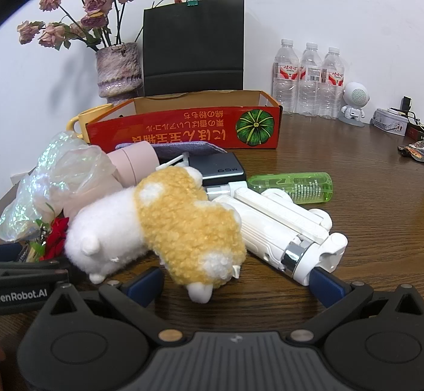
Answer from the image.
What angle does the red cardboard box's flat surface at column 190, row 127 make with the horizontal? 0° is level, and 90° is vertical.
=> 88 degrees.
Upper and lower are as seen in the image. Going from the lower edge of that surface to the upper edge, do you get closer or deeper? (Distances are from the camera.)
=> Closer.
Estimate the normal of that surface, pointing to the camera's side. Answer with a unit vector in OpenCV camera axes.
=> (-0.04, 0.58, -0.82)
